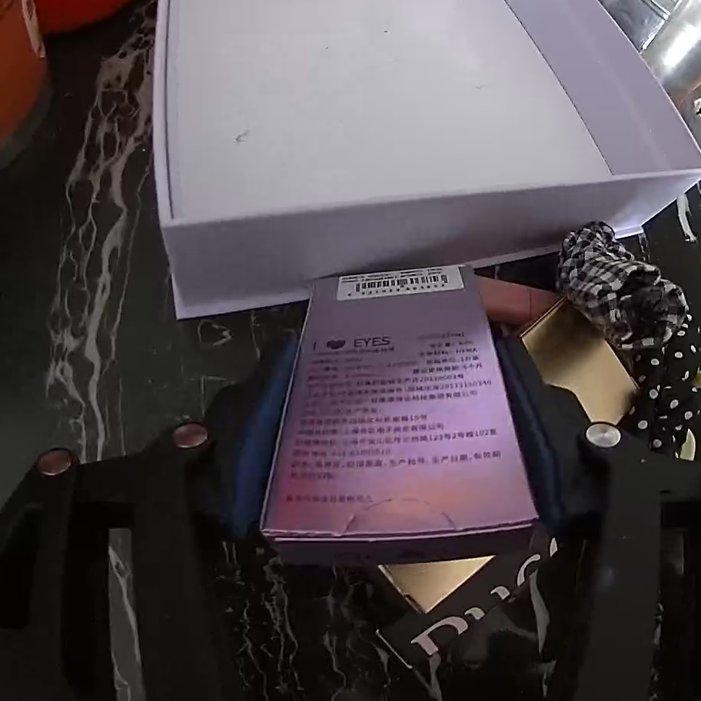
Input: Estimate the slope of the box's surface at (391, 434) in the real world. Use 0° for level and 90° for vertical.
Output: 42 degrees.
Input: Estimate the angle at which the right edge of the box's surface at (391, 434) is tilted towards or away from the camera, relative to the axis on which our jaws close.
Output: Towards the camera by 5 degrees.
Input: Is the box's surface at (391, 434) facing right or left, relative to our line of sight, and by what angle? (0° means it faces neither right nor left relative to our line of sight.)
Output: Left by 5 degrees.
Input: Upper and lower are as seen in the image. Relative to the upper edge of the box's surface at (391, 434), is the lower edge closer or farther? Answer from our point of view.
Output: Closer.
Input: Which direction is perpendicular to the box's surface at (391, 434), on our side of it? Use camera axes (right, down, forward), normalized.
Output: [-0.12, -0.76, -0.64]
